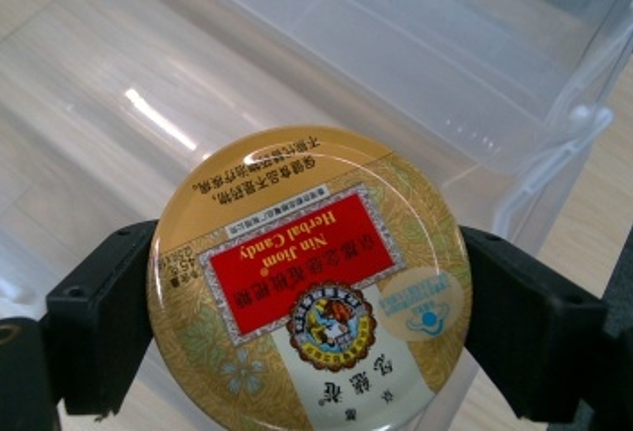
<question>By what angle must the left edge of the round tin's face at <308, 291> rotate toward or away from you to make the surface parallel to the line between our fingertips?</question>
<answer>0°</answer>
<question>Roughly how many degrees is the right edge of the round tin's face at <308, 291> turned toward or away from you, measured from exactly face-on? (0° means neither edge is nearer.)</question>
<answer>7° away from me</answer>
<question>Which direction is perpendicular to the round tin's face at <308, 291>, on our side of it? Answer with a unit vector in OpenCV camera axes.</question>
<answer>x=0.14, y=-0.20, z=-0.97</answer>
